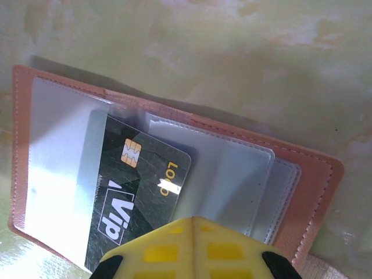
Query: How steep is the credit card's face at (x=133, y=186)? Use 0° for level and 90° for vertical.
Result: 3 degrees.
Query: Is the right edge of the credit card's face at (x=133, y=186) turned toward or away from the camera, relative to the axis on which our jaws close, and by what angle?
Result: 17 degrees toward the camera.
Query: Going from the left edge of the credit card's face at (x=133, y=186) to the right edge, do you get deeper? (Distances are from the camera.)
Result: No.
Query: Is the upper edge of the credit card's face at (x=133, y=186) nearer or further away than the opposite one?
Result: Nearer.
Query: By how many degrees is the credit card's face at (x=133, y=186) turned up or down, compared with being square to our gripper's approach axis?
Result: 18 degrees up.
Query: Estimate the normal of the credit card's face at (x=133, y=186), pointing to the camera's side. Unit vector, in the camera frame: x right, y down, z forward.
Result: (-0.32, 0.11, -0.94)
